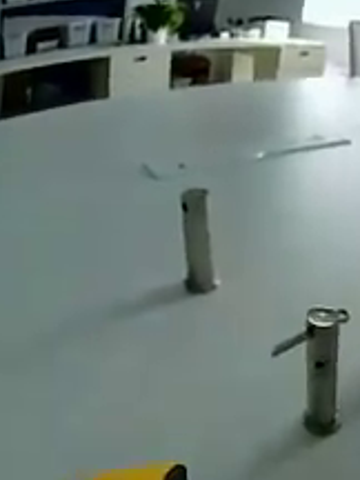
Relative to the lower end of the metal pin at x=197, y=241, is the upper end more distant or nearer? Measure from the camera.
nearer
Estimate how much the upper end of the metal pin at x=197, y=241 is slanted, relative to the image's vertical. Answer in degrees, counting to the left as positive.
5
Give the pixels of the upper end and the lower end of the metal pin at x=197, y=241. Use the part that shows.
x=194, y=189 and x=202, y=292
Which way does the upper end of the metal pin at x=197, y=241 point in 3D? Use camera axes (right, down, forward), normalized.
x=-0.10, y=-0.90, z=-0.42
